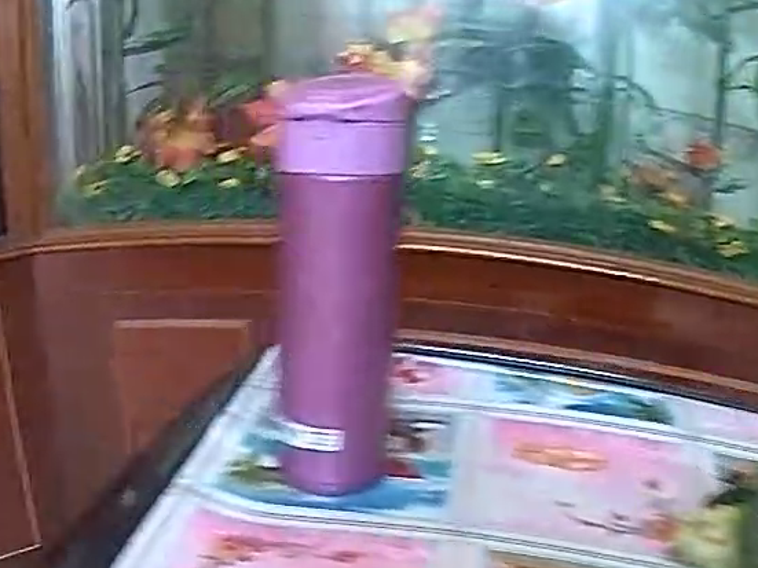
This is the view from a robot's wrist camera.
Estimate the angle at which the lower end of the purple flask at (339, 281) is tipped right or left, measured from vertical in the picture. 4° left
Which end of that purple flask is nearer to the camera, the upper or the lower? upper
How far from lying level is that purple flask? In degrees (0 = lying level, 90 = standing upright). 88°
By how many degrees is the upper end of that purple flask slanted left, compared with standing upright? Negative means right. -2
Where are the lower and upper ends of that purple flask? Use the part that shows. (326, 496) and (353, 70)
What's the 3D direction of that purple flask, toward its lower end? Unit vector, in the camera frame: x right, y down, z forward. (-0.08, 0.97, 0.23)
